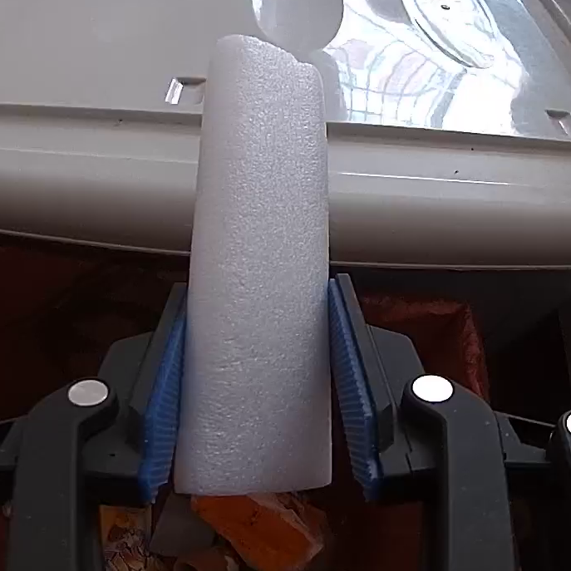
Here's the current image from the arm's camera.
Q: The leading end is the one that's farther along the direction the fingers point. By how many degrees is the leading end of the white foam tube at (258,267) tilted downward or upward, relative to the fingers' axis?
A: 46 deg up.
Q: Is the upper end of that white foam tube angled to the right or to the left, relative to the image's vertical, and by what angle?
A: 1 deg right.
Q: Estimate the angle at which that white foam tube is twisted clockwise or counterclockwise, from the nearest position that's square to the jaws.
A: 1 deg CW.
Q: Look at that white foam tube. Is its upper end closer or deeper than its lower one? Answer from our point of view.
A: Deeper.
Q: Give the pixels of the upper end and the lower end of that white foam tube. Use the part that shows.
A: (262,36) and (256,496)
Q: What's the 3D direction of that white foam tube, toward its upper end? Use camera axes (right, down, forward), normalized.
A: [-0.01, -0.96, 0.29]
